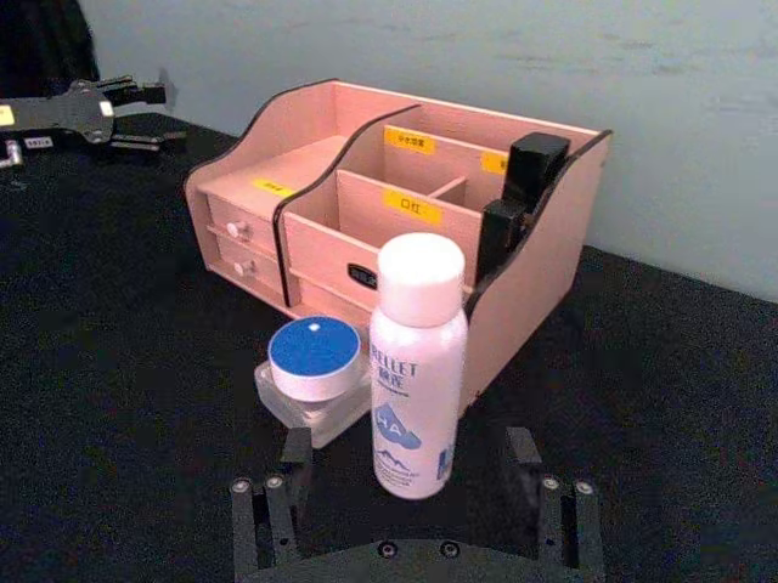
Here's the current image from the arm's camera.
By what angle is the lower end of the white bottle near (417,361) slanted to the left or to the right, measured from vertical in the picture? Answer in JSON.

{"direction": "left", "degrees": 4}

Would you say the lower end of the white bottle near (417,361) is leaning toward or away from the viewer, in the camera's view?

away

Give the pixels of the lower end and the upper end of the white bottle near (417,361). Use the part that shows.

(408,498) and (426,233)

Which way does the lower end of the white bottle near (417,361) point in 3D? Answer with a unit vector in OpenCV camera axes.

[-0.02, 0.85, 0.53]

